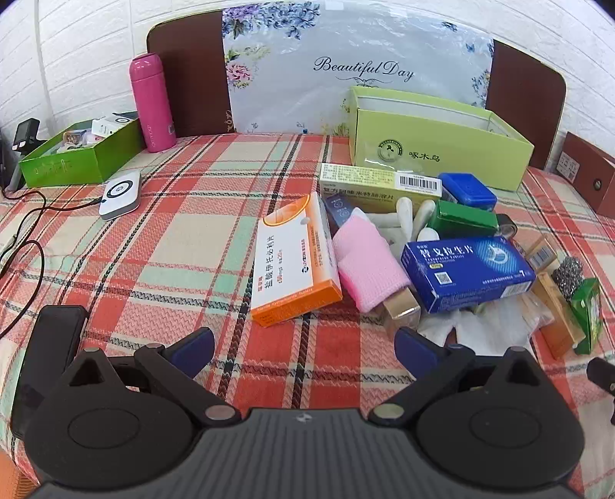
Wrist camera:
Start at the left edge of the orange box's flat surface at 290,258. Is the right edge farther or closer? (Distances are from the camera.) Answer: Closer
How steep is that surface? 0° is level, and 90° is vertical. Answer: 28°
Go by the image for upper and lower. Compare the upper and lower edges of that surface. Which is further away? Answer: Upper
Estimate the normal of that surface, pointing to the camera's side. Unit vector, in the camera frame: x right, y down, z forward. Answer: (-0.45, -0.61, -0.65)
